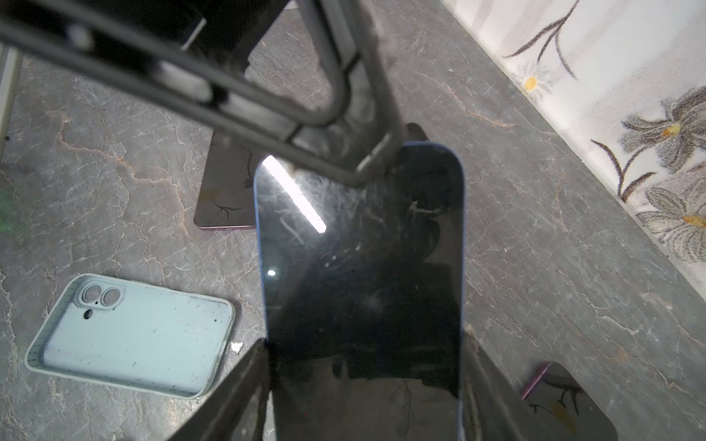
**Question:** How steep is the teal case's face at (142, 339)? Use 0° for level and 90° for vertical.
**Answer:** 0 degrees

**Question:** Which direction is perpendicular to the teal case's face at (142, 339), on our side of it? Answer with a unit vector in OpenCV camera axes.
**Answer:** (0.06, -0.42, -0.91)

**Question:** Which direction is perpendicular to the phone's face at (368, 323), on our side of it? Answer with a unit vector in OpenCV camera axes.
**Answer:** (-0.05, 0.14, -0.99)

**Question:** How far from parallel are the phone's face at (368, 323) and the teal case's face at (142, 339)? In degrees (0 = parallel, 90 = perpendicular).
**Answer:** 34 degrees

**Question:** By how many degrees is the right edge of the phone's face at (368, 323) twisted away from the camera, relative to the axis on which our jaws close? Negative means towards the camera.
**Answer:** -1

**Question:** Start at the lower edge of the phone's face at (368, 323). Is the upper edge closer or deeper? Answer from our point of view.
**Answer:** closer

